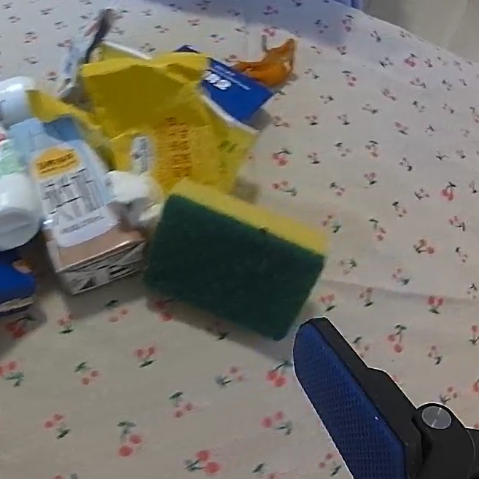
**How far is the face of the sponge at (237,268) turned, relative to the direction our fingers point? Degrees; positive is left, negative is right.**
25

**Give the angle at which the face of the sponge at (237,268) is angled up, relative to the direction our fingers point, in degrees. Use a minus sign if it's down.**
-11

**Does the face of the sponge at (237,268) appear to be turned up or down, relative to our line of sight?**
down

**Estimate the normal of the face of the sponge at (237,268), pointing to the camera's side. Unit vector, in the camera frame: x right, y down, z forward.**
x=-0.17, y=0.47, z=-0.86

